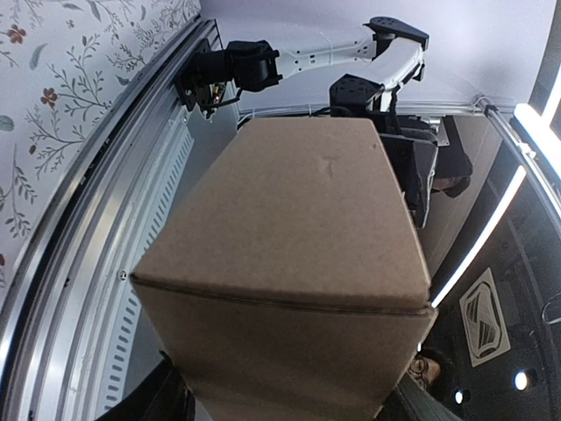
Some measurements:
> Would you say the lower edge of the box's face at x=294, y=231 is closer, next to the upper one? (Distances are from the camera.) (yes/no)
yes
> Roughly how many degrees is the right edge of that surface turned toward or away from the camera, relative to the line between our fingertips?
toward by 3°
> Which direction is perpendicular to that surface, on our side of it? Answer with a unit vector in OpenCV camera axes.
x=-0.05, y=-0.82, z=-0.57
